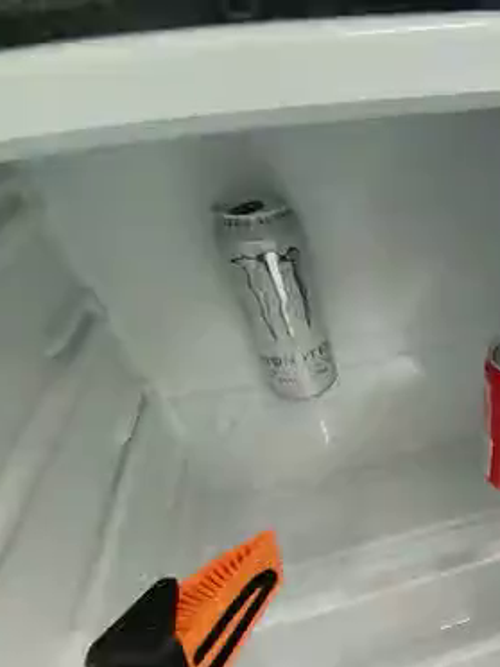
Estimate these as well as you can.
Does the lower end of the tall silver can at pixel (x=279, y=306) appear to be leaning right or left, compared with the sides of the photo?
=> right
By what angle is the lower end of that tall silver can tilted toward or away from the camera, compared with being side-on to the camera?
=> 27 deg away
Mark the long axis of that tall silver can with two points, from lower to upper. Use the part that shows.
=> (x=307, y=398) and (x=247, y=200)
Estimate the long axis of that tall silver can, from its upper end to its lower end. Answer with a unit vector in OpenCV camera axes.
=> (0.26, 0.84, 0.47)
